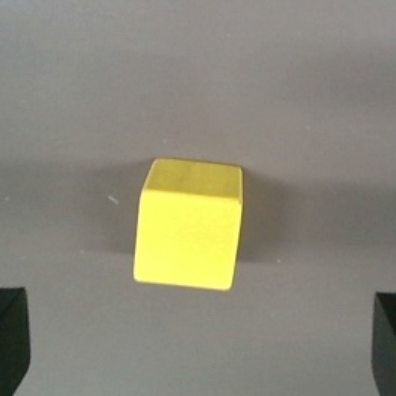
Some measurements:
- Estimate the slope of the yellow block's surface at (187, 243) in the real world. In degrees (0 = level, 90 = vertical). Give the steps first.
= Normal (right, down, forward): x=-0.06, y=0.39, z=-0.92
Up: x=-0.09, y=0.39, z=-0.92
Result: 2 deg
